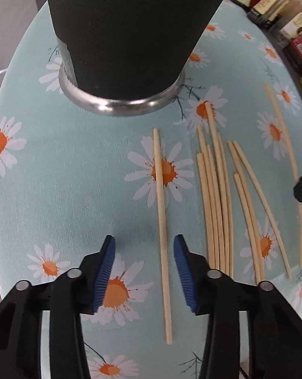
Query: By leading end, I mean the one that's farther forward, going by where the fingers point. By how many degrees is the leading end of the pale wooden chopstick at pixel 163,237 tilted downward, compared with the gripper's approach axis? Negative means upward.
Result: -72
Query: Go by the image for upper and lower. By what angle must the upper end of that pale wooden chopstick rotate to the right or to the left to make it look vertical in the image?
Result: Turn it right by 4°
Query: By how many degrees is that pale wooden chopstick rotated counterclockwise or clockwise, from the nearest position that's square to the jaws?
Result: CCW by 5°
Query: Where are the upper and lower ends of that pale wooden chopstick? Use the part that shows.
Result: 154,128 and 168,344
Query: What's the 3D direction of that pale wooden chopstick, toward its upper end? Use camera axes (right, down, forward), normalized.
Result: [-0.08, -0.99, 0.07]
